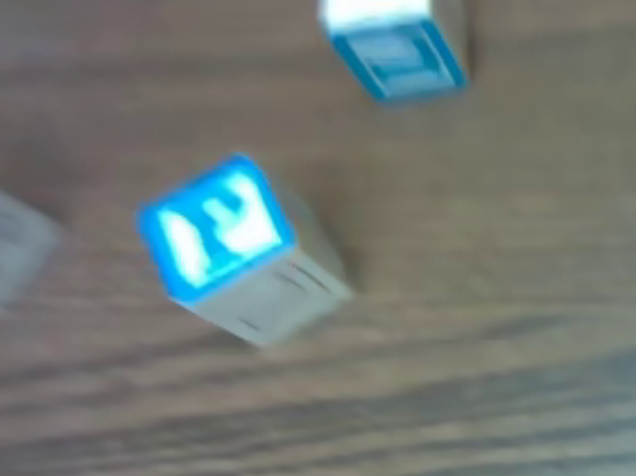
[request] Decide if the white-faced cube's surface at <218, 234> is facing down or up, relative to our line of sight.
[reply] Up
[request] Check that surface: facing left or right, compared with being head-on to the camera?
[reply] Left
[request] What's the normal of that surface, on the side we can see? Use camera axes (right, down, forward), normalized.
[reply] [-0.47, -0.44, -0.76]
